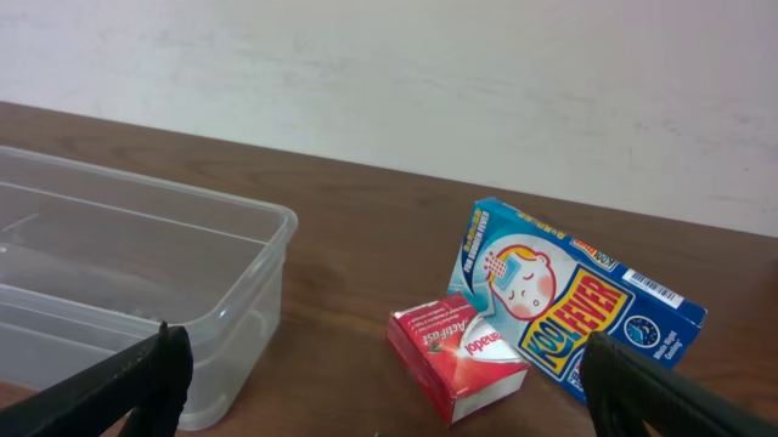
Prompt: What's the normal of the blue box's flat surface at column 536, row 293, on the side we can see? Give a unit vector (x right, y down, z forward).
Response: (-0.72, 0.16, -0.68)

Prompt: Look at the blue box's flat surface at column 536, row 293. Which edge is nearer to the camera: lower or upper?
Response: upper

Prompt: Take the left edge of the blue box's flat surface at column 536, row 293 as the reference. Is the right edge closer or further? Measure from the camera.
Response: closer

